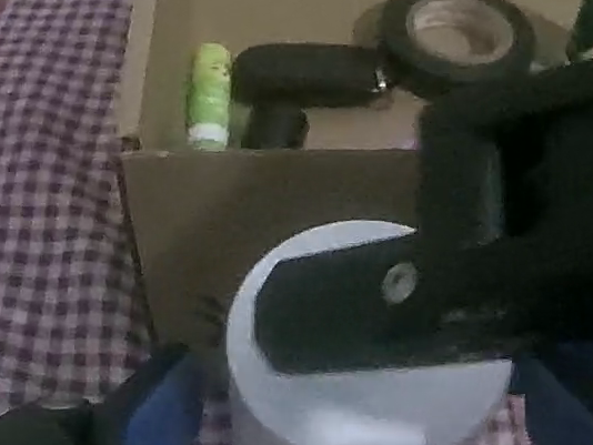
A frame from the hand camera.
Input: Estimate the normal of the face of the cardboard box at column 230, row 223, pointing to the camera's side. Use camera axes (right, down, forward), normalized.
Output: x=0.05, y=0.78, z=-0.63
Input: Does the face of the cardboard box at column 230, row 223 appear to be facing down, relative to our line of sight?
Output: yes
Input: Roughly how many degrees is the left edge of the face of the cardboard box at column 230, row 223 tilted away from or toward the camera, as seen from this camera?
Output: 0°
